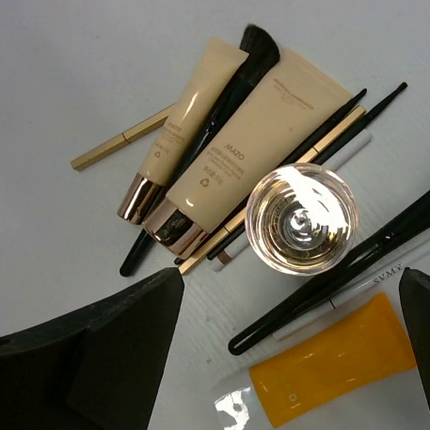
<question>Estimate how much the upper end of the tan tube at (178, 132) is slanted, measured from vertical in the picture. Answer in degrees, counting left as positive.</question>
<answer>-31</answer>
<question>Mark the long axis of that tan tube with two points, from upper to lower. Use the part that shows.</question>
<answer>(232, 42) and (126, 219)</answer>
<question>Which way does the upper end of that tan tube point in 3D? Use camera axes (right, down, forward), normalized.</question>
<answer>x=0.50, y=-0.86, z=-0.05</answer>
